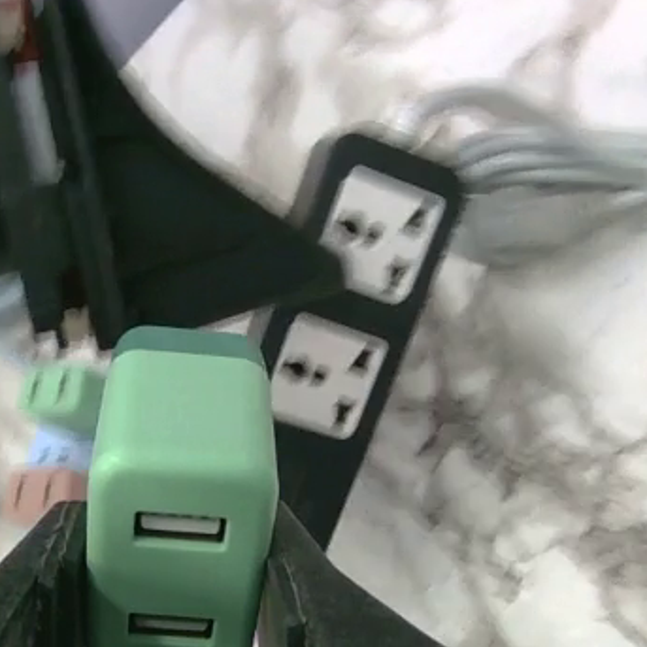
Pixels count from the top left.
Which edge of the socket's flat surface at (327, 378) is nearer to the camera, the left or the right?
the left edge
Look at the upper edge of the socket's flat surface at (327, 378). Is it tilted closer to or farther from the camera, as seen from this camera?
closer to the camera
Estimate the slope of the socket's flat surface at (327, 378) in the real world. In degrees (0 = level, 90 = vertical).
51°
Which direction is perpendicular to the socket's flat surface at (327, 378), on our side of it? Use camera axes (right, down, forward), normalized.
(0.26, 0.15, -0.95)
